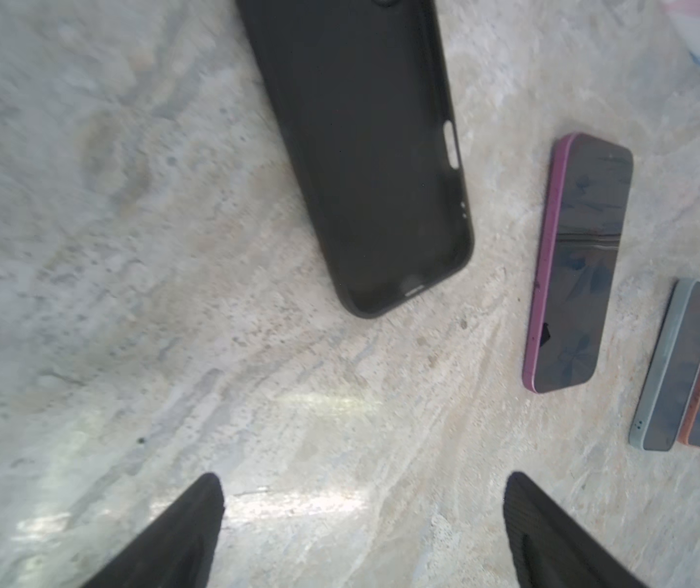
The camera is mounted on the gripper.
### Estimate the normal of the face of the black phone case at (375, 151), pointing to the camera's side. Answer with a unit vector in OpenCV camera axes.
[0.43, 0.13, -0.89]

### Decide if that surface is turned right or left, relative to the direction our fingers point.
Right

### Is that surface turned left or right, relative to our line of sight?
Right

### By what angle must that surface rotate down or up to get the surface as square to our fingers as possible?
Turn it 17 degrees down

